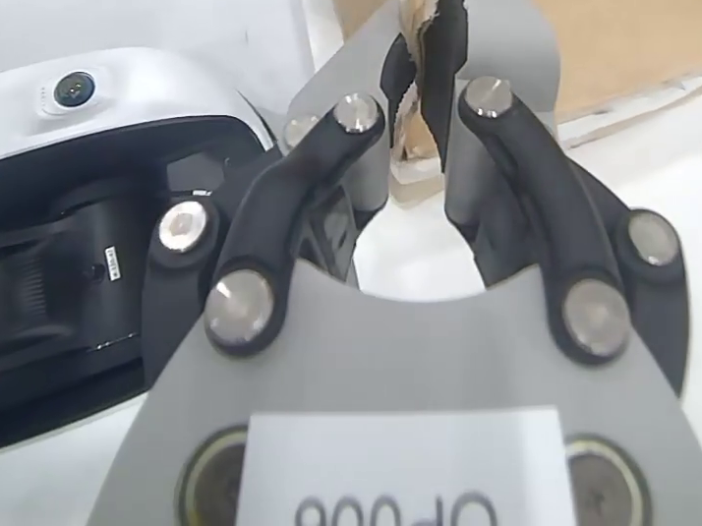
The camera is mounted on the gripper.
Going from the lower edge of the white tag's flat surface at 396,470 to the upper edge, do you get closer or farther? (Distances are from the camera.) Farther
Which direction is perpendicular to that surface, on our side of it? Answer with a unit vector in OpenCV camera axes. x=-0.09, y=-0.48, z=-0.87
